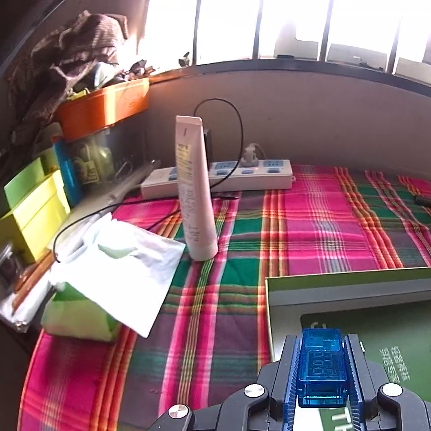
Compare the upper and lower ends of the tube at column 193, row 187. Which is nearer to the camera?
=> upper
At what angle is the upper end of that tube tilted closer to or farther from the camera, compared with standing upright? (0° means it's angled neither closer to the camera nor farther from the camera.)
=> 3° farther
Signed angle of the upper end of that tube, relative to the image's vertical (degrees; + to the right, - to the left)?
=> -7
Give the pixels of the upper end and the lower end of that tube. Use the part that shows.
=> column 187, row 114 and column 206, row 260
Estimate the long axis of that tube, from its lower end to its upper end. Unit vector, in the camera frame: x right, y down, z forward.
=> [-0.13, -0.88, -0.45]
